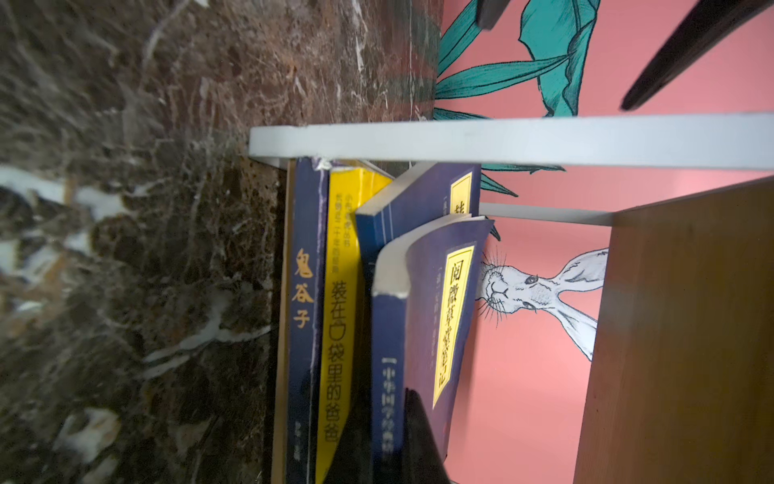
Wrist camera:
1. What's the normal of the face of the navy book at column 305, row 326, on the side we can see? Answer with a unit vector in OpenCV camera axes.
(-0.33, 0.05, -0.94)
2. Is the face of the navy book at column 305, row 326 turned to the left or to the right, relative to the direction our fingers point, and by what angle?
to the left by 22°
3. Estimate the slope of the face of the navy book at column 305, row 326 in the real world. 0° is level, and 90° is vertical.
87°
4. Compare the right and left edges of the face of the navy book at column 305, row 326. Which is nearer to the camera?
the right edge
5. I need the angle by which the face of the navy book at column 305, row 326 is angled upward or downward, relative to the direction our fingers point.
upward by 22°
